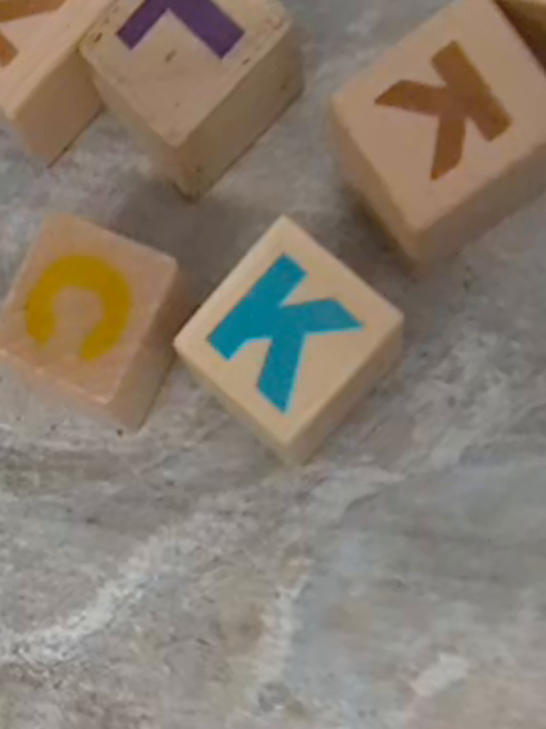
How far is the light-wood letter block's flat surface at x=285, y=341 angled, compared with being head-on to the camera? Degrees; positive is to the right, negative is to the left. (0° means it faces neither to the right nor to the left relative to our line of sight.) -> -4
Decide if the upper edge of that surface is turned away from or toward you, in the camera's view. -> Away from me
